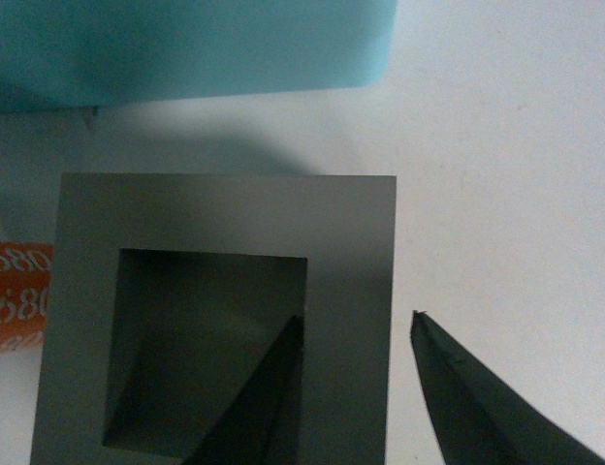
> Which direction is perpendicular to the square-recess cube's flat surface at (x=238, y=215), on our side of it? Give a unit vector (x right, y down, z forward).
x=-0.16, y=-0.09, z=-0.98
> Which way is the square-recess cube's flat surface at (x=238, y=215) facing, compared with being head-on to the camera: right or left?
Left
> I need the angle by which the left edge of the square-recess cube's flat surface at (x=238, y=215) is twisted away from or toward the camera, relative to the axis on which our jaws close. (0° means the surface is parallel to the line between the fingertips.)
8° away
